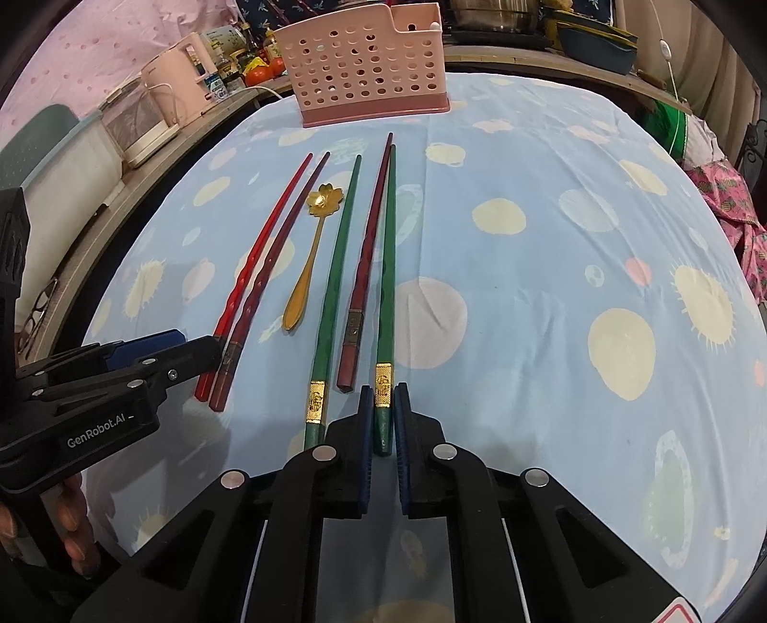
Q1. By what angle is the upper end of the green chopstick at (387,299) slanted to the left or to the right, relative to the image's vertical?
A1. 2° right

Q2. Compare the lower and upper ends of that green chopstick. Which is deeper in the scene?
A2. upper

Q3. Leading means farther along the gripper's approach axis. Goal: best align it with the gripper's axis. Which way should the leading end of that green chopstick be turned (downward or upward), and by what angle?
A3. turn it 45° down

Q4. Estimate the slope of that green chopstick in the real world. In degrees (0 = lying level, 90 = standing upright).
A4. 1°

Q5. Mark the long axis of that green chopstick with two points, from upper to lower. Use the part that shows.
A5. (393,144) and (381,455)

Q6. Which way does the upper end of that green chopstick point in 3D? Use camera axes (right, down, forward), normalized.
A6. (0.04, -0.84, 0.54)

